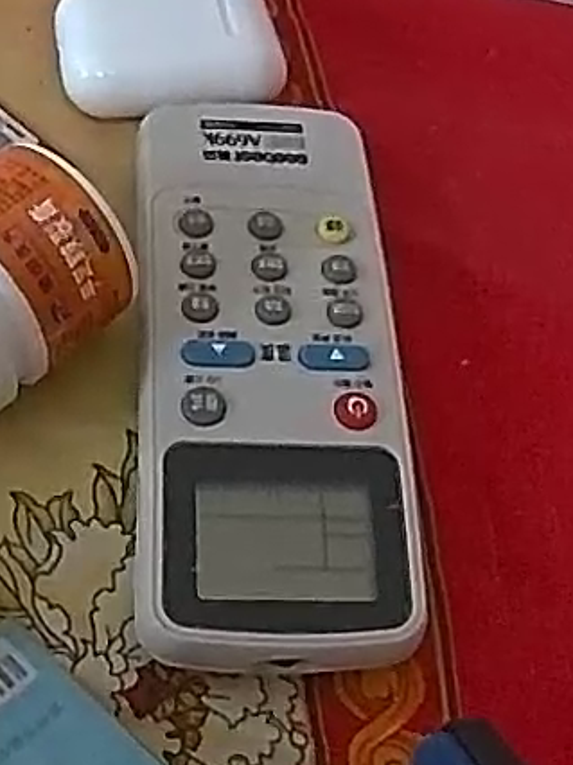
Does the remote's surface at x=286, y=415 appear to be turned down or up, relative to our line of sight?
up
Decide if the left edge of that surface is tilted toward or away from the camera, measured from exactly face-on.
toward
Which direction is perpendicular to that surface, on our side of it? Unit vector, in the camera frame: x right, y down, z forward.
[0.17, -0.51, -0.85]
